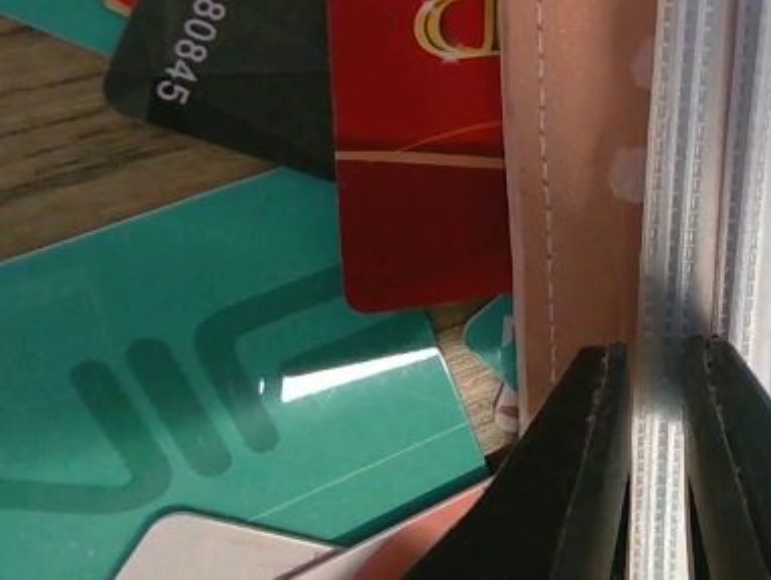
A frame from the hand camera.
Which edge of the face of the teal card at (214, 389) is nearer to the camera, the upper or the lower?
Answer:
upper
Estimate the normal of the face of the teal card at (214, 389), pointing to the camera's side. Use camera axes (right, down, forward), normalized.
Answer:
x=0.09, y=0.48, z=-0.87
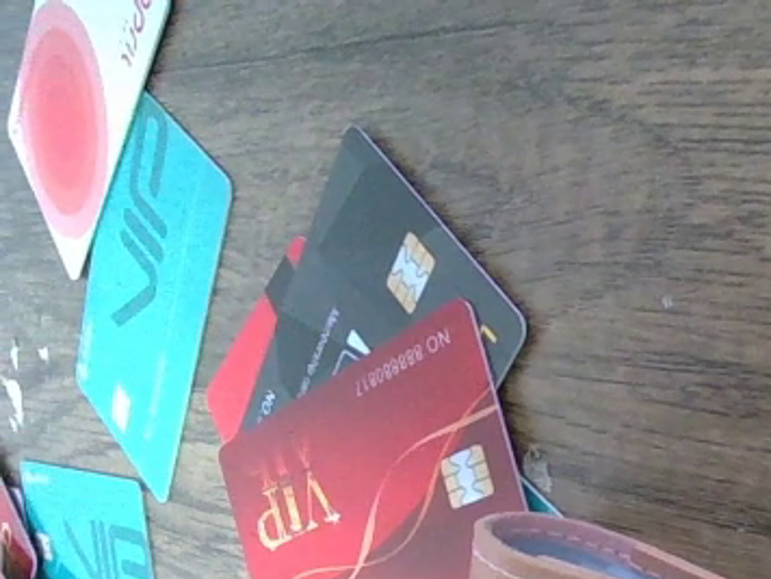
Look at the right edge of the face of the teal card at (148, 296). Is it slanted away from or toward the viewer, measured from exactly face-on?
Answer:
toward
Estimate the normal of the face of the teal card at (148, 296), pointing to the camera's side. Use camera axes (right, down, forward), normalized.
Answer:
x=-0.81, y=-0.02, z=-0.58
